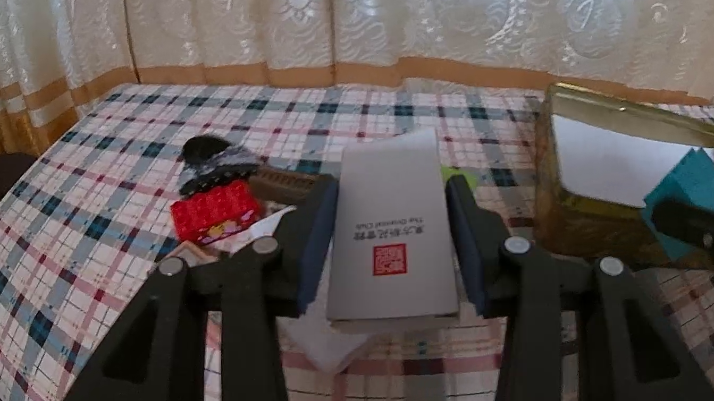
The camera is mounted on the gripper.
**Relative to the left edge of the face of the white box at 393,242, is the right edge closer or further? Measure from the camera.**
Closer

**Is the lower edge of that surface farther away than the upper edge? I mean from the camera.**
No

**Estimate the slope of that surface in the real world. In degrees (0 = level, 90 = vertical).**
17 degrees

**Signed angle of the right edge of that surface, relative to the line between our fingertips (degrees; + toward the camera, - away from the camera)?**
11

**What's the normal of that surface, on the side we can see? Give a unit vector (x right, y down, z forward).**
x=-0.26, y=-0.56, z=-0.79

